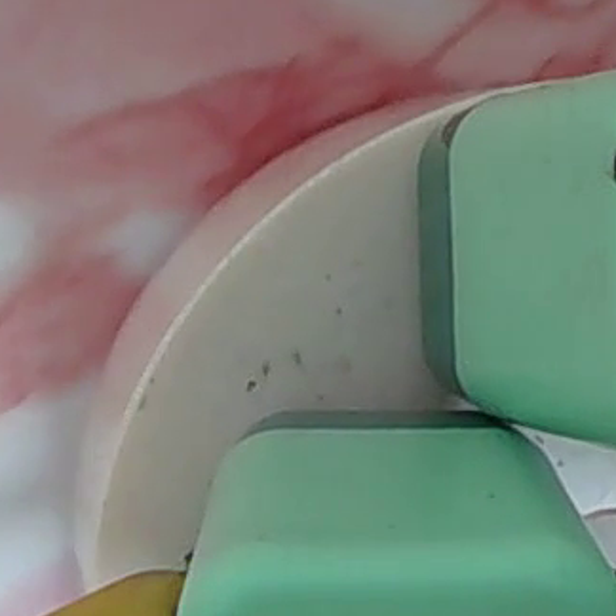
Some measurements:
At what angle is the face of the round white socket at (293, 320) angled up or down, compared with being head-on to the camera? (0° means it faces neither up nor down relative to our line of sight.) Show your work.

Normal (right, down, forward): x=-0.06, y=0.12, z=-0.99
Result: 7 degrees down

